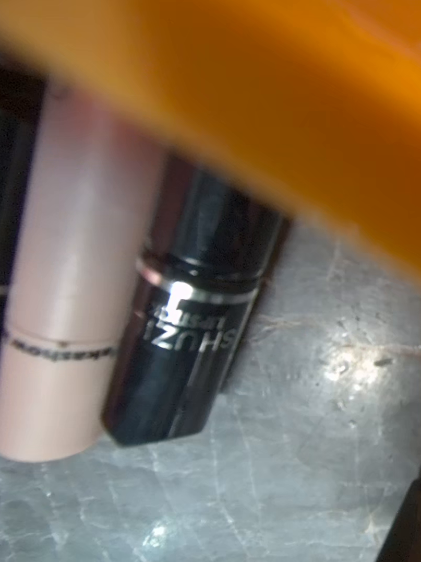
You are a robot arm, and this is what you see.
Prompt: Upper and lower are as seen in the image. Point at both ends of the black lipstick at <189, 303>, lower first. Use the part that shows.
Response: <145, 444> and <227, 177>

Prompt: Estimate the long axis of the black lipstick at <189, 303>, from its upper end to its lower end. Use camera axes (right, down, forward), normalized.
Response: [-0.25, 0.88, 0.40]

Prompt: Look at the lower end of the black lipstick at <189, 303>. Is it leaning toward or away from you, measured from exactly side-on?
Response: away from me

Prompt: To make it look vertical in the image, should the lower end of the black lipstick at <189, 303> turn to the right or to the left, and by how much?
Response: turn it 17° to the right

